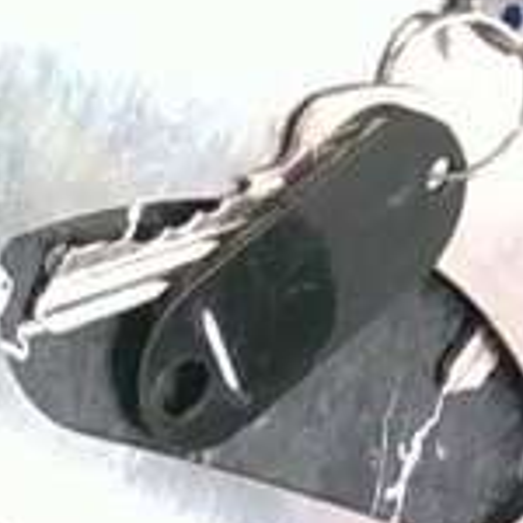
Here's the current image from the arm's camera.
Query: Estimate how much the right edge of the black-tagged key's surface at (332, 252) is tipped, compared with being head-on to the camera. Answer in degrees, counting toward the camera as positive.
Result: -52
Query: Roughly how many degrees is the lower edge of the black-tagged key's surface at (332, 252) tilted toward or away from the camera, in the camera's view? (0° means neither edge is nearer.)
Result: 10° away
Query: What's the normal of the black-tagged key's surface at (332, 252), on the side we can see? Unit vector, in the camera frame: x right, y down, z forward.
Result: [0.75, 0.11, -0.65]
